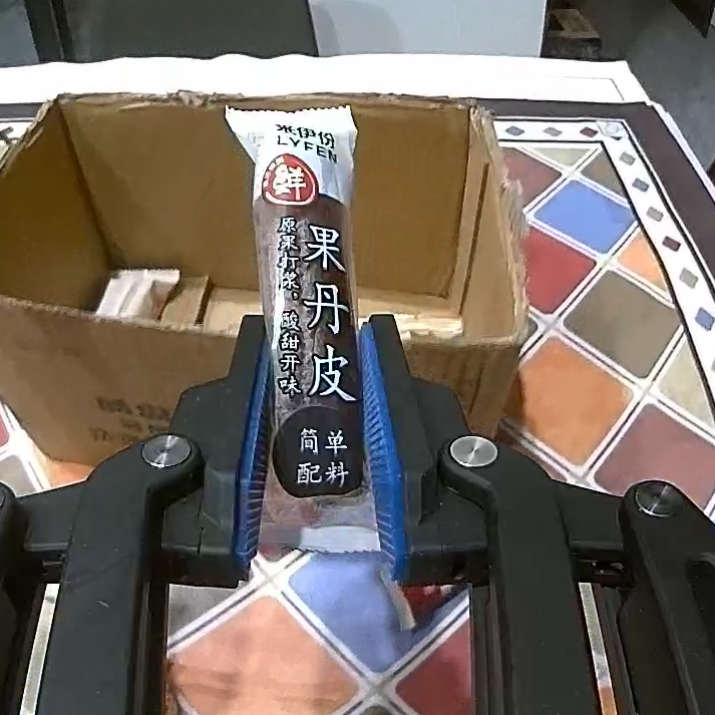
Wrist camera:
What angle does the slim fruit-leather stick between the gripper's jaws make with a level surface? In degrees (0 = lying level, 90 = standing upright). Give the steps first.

Ends: lower (x=326, y=559); upper (x=295, y=105)
Axis, upper to lower (right, down, forward): x=0.10, y=0.95, z=-0.29
Up: x=-0.01, y=-0.59, z=-0.81
Result: 19°

